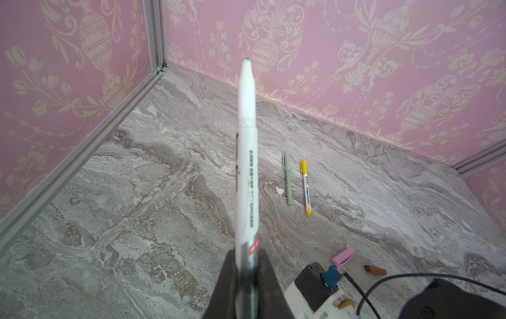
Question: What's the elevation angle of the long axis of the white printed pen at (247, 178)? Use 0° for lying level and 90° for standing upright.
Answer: 34 deg

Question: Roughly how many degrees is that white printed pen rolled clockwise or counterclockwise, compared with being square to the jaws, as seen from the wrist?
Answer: 0 deg

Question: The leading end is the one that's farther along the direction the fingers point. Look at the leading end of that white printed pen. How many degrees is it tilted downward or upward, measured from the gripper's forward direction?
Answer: 60 deg upward

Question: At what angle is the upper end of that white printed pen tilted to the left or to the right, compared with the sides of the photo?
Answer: 0 deg

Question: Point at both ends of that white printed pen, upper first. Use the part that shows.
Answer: (246, 58) and (247, 318)

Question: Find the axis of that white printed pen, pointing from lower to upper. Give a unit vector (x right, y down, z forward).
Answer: [-0.01, -1.00, 0.05]

